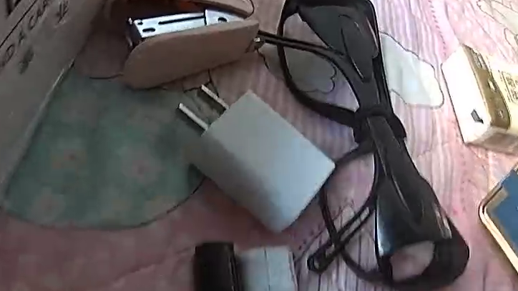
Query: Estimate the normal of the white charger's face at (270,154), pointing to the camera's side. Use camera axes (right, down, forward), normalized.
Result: x=0.31, y=-0.44, z=-0.84
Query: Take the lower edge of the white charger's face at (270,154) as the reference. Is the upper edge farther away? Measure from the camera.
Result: Yes
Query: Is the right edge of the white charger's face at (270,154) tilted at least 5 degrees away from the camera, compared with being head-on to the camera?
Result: Yes
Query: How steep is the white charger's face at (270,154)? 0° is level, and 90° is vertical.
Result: 3 degrees
